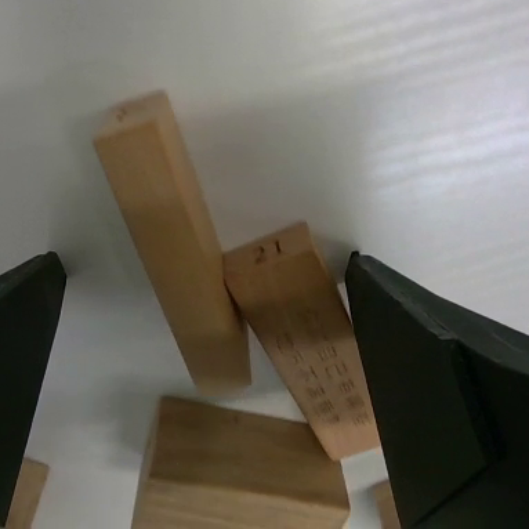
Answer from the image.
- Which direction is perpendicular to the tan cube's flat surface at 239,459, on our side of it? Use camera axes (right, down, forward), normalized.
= x=0.19, y=-0.78, z=-0.59
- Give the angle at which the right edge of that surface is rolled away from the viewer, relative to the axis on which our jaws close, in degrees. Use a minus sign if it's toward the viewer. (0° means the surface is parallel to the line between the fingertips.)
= 9
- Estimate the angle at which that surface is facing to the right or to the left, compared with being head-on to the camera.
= 11 degrees to the right
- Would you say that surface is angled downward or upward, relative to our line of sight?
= upward
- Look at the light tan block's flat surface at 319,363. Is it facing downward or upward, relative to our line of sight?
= downward
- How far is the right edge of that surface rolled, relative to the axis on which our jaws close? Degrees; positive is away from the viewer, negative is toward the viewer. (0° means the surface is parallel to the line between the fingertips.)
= 0
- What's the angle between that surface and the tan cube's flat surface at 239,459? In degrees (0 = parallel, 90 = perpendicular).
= 84 degrees
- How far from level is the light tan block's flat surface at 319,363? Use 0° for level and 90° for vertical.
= 1 degree
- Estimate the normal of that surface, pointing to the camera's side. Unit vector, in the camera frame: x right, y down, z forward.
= x=0.06, y=0.52, z=-0.85
